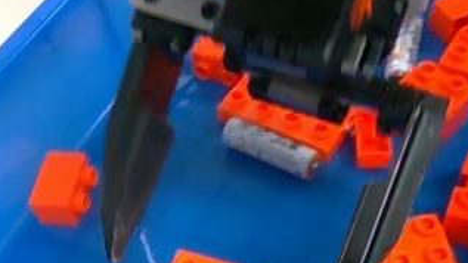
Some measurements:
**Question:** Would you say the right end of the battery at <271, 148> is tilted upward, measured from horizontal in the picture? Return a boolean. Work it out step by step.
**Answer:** Ends: right <318, 168>; left <224, 128>
Result: false

